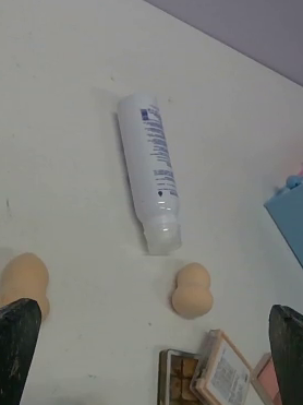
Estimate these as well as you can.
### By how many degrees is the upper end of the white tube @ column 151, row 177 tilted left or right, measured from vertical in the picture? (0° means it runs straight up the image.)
11° left

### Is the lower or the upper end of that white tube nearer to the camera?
The lower end

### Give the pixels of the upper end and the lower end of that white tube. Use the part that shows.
column 134, row 94 and column 166, row 254

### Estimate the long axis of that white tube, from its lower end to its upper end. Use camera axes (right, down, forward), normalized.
x=-0.18, y=-0.93, z=0.32

